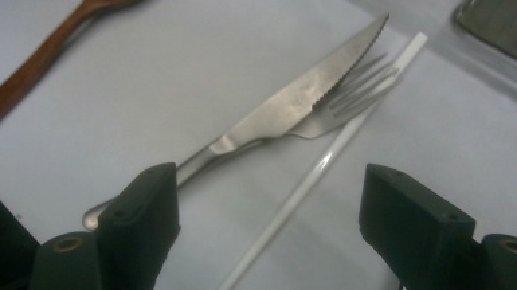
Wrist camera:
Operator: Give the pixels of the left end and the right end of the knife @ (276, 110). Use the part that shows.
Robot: (177, 183) and (394, 25)
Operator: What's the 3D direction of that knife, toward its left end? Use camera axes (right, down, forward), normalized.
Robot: (-0.80, 0.59, -0.12)
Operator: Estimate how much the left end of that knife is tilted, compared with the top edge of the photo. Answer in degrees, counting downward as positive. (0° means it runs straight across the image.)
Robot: 36
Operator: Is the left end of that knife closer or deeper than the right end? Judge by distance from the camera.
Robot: closer
